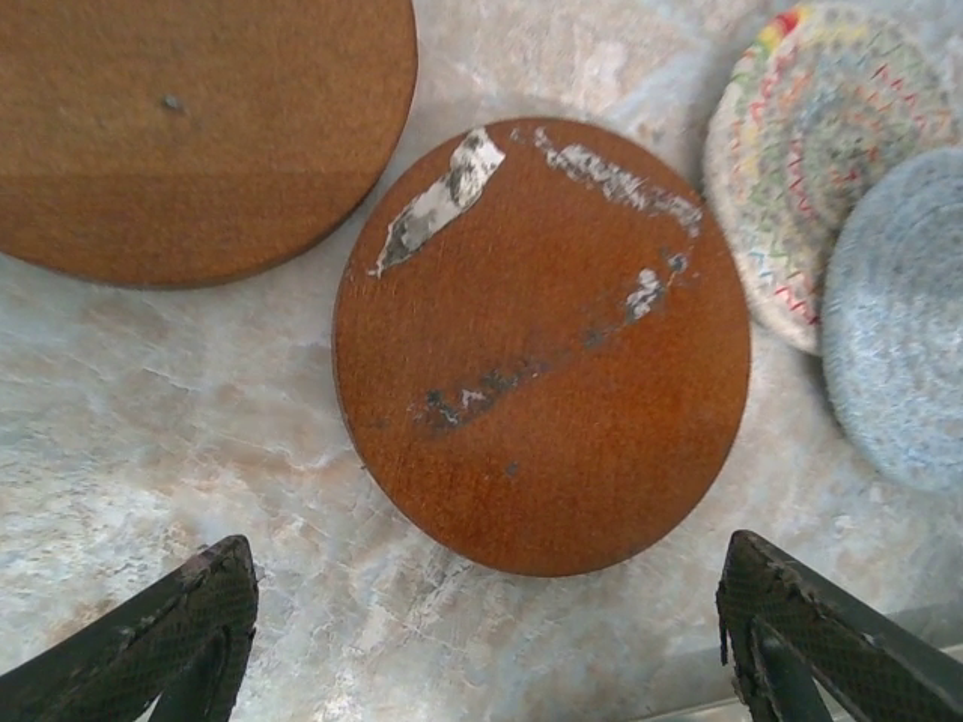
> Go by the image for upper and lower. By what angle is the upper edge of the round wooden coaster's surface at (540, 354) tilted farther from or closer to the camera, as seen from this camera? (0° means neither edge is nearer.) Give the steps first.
Normal (right, down, forward): x=0.32, y=-0.04, z=-0.95
Result: 3° farther
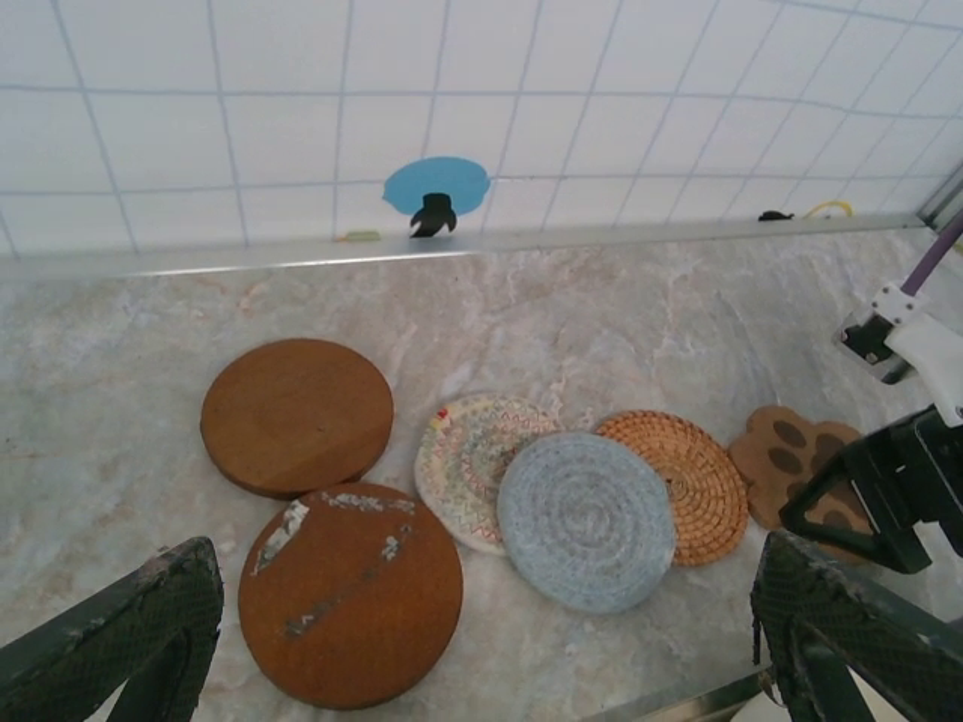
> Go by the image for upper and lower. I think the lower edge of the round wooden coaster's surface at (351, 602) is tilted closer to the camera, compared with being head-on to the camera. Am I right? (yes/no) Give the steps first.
Normal (right, down, forward): x=0.19, y=-0.64, z=-0.75
Result: yes
